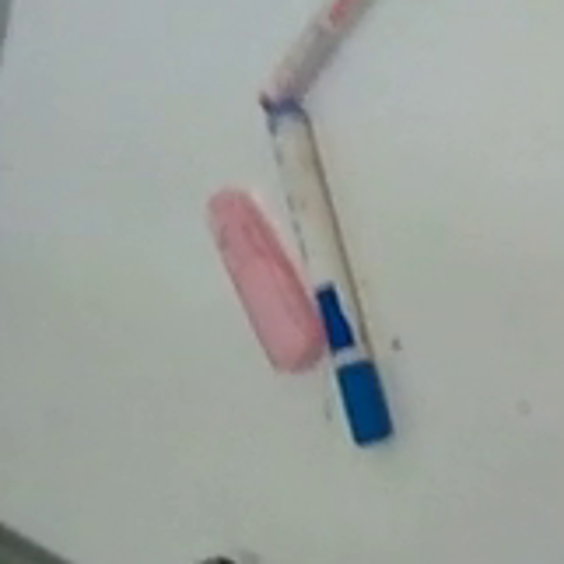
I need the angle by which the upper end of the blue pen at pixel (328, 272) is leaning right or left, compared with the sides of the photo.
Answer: left by 16°
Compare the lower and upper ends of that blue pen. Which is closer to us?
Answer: the lower end
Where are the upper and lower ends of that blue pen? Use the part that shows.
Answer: (279, 96) and (376, 442)
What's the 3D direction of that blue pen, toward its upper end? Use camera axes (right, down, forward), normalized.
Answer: x=-0.23, y=-0.90, z=0.36
